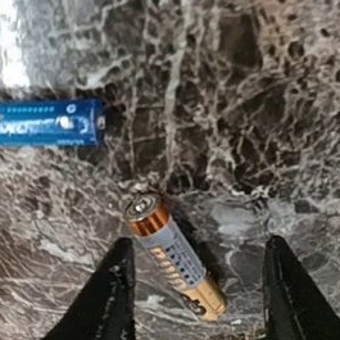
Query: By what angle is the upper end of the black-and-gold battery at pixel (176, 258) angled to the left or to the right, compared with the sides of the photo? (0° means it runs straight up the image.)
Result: To the left by 35 degrees.
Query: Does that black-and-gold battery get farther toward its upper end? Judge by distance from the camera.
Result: No.
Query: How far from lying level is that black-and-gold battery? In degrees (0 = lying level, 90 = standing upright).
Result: 3 degrees.
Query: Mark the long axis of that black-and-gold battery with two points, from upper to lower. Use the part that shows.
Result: (135, 197) and (219, 317)
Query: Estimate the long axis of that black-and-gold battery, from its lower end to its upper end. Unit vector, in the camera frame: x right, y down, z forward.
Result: [-0.43, -0.76, -0.49]
